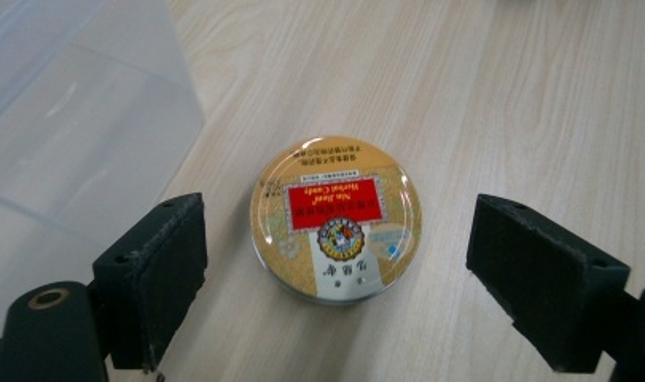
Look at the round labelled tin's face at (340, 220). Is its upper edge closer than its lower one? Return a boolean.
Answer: False
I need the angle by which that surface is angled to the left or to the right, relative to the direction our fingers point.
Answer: Right by 2°
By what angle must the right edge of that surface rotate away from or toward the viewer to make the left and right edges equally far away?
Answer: Turn it toward the viewer by 7°
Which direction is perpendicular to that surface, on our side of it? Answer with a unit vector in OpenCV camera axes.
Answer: (0.07, -0.38, -0.92)
